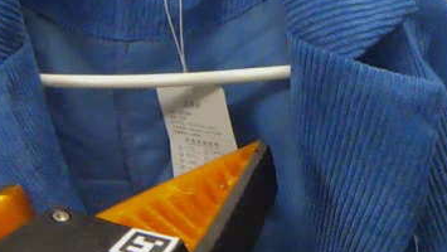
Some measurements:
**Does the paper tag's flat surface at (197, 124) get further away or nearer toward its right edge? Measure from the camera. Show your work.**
Normal (right, down, forward): x=-0.26, y=0.39, z=-0.88
Result: nearer

